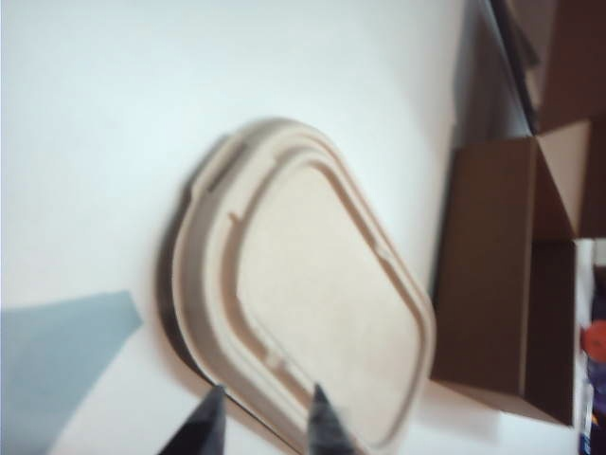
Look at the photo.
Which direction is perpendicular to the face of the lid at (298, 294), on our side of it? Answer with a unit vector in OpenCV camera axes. [0.77, -0.06, -0.63]
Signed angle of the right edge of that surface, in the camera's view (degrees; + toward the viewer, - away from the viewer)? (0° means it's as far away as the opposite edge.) -50
